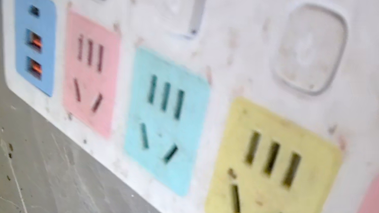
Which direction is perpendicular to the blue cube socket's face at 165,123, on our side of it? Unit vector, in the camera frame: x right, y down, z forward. x=-0.71, y=-0.04, z=-0.70
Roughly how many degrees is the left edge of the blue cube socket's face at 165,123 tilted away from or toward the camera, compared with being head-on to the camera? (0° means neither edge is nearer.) away from the camera by 49 deg
